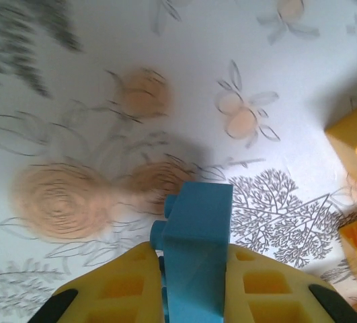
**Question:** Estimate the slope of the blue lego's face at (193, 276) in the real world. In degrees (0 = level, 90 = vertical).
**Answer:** 12 deg

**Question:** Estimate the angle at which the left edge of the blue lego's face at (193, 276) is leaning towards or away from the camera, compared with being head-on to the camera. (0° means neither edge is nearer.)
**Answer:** 6 deg away from the camera

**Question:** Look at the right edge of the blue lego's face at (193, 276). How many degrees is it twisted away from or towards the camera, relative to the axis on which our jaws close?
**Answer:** 5 deg towards the camera

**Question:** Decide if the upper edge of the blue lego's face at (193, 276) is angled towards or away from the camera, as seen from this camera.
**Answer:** towards the camera

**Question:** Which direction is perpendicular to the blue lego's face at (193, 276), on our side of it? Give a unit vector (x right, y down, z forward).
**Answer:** (-0.12, 0.38, -0.92)

